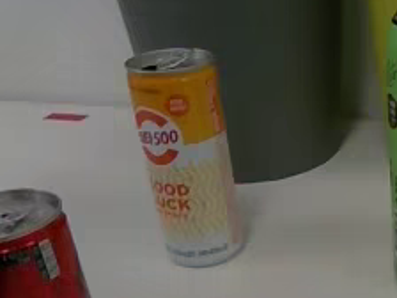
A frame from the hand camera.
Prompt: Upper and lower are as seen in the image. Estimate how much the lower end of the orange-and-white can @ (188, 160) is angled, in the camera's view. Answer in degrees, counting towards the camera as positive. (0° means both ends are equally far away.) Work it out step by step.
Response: Ends: lower (206, 265); upper (169, 48)
Axis, upper to lower (right, down, forward): [0.12, 0.93, 0.34]
Result: -21

